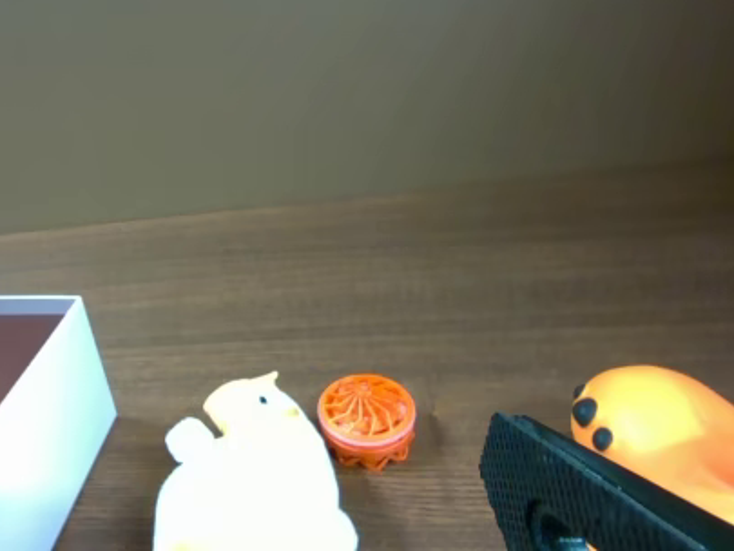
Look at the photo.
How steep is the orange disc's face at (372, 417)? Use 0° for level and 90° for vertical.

6°

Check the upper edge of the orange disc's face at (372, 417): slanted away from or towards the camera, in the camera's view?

away

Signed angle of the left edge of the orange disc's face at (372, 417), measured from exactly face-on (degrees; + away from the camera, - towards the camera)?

0

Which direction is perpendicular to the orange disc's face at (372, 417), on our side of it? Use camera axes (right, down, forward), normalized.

(-0.03, -0.80, -0.60)

